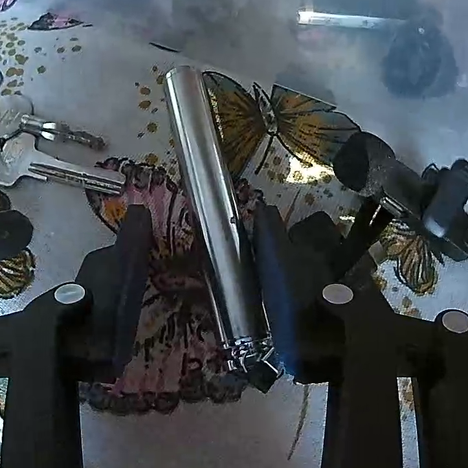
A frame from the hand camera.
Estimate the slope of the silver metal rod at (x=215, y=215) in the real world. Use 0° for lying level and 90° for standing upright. 0°.
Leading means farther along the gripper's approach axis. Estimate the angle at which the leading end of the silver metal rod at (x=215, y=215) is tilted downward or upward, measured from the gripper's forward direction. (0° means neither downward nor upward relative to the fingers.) Up by 39°.
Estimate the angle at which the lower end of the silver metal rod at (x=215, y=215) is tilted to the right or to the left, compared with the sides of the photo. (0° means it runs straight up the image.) Right by 14°.
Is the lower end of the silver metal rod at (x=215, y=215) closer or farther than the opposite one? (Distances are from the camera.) Closer.
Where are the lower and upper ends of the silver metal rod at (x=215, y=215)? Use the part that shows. (x=252, y=362) and (x=179, y=66)
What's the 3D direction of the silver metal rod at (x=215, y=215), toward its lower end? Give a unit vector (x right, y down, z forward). (0.24, 0.92, -0.31)
